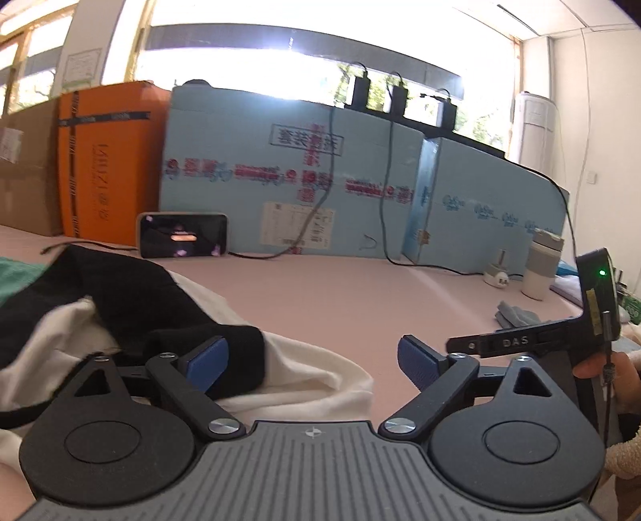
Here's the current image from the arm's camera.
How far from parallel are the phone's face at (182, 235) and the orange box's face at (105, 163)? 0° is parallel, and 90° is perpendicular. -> 34°.
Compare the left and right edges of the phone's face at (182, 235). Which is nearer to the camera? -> Left.
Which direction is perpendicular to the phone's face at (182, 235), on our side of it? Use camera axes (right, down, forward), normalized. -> [0.56, 0.16, -0.81]
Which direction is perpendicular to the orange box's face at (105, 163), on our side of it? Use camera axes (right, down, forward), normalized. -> [0.03, 0.39, -0.92]
